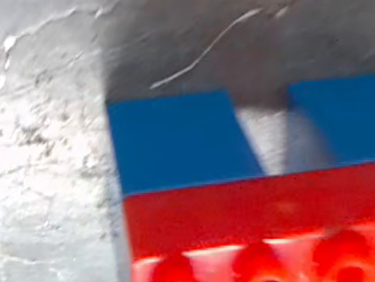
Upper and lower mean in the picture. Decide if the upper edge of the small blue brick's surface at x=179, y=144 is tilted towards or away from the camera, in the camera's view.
Away from the camera
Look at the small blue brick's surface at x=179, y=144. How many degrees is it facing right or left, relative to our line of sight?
6 deg left
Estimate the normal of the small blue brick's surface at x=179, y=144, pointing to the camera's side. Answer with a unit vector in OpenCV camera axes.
[-0.05, -0.86, -0.51]
